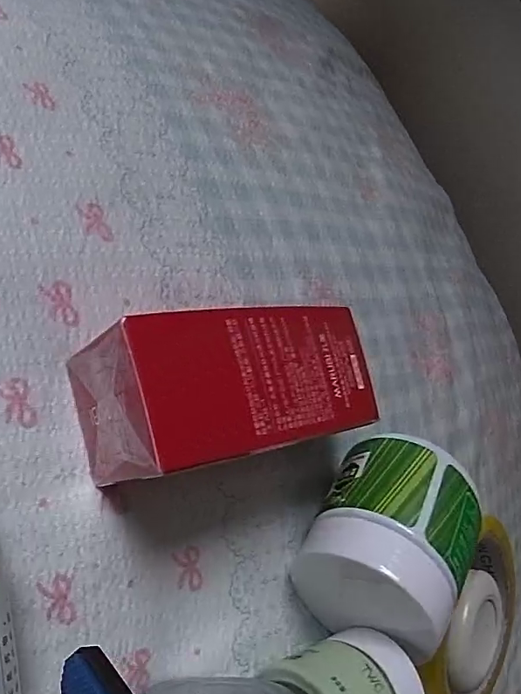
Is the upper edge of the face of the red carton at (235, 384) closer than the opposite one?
No
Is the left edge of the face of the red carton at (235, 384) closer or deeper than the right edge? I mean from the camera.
Closer
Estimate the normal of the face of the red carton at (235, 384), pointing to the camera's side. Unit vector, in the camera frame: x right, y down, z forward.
x=0.66, y=-0.29, z=-0.69
